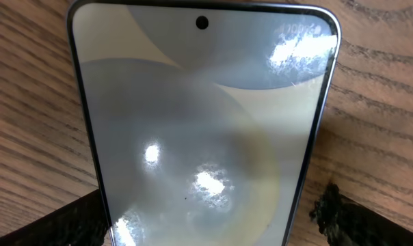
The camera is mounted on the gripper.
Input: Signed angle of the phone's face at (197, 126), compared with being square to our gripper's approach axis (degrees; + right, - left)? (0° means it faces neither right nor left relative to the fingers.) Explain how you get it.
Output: Normal (right, down, forward): x=-0.07, y=0.39, z=-0.92
Fingers: x=0.06, y=-0.44, z=0.90
Result: -1
